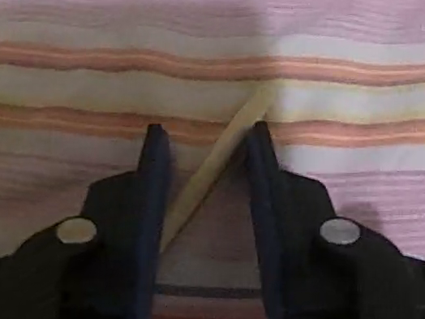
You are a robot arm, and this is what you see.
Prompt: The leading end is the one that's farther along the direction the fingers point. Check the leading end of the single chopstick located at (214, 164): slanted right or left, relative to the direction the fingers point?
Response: right

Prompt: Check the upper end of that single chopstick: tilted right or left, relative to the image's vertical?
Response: right

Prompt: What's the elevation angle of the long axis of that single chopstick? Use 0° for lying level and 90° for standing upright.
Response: 1°

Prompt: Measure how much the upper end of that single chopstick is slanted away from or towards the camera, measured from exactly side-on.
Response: away from the camera by 16°

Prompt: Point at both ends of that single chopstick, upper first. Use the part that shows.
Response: (271, 78) and (155, 247)

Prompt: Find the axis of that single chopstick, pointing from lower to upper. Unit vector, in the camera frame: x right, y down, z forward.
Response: (0.54, -0.80, 0.26)

